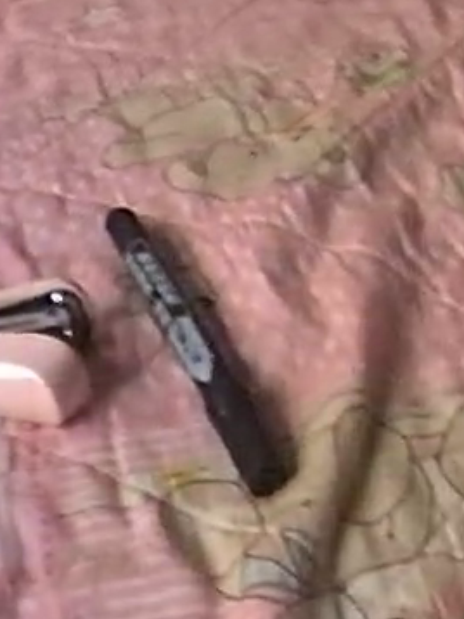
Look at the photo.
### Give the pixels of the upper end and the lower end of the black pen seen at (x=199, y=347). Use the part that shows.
(x=112, y=209) and (x=276, y=491)

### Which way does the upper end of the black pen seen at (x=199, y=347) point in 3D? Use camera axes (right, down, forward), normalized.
x=-0.39, y=-0.57, z=0.73

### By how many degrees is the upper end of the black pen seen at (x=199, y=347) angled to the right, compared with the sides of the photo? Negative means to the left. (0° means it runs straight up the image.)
-30

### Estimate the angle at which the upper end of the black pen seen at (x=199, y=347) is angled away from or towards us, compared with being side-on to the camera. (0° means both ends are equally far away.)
away by 47 degrees

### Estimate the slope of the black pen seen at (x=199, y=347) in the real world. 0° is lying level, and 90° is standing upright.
1 degree

